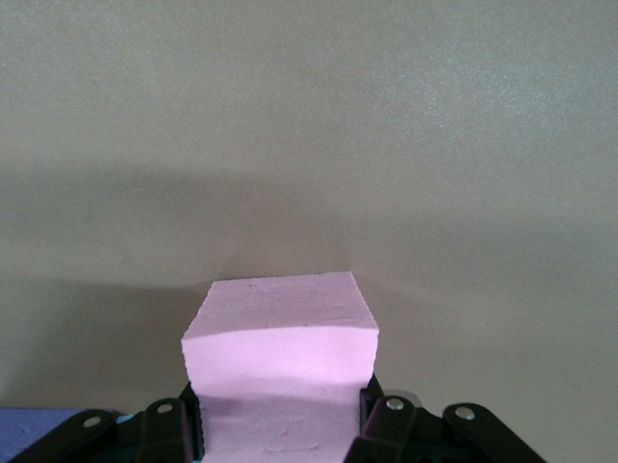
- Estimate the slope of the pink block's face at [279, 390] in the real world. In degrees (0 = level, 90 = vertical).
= 4 deg.
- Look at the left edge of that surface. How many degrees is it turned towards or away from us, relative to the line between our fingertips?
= 3 deg towards us.
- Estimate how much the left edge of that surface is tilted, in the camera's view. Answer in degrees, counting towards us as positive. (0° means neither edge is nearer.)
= 0
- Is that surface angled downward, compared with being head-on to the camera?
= Yes.
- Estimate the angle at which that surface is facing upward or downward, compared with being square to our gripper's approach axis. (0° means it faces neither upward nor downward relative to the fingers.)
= 3 deg downward.
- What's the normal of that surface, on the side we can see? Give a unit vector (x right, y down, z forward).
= (0.06, 0.17, -0.98)
